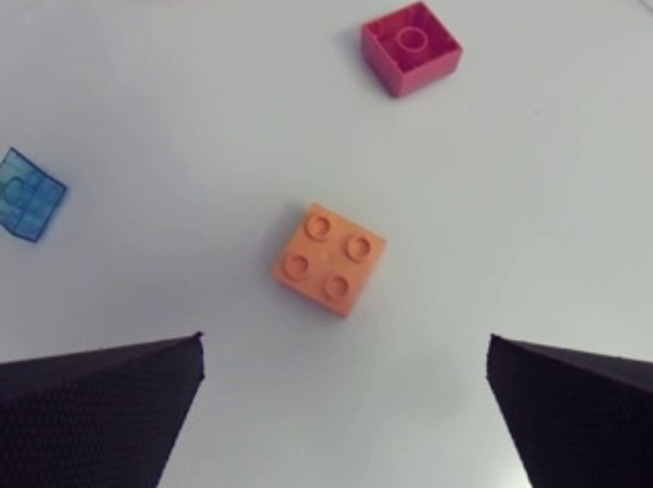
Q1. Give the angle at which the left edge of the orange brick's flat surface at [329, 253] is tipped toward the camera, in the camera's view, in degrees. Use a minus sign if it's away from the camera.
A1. -5

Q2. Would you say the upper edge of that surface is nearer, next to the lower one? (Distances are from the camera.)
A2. no

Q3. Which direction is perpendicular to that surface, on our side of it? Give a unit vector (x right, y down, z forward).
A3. (-0.09, -0.16, -0.98)

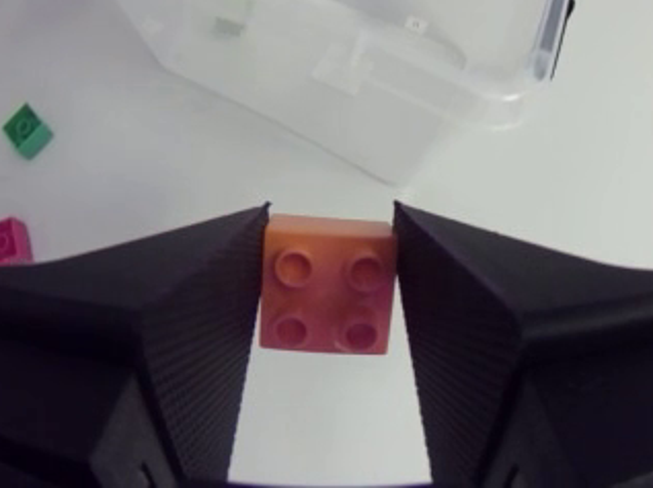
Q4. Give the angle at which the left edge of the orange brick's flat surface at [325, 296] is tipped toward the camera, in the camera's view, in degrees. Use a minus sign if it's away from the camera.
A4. 0

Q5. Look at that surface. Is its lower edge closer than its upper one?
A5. no

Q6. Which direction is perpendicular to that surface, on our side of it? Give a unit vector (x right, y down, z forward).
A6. (0.01, 0.28, -0.96)

